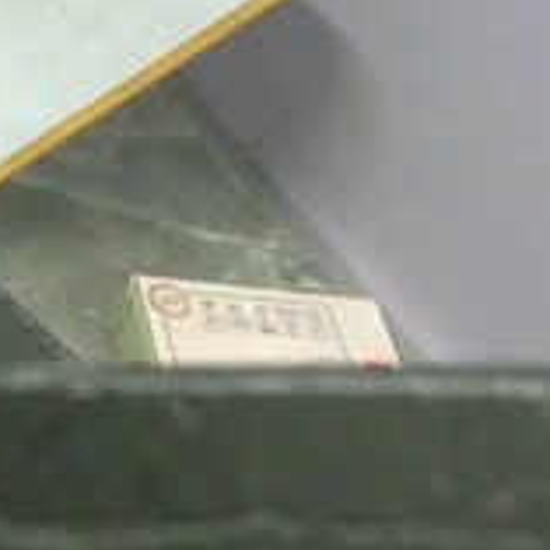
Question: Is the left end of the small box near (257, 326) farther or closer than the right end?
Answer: closer

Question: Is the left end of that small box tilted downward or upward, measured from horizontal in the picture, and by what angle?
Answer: 4° upward

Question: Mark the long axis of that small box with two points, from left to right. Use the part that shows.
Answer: (122, 317) and (397, 336)

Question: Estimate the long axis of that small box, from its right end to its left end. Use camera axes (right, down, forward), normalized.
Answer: (-0.86, -0.05, -0.50)

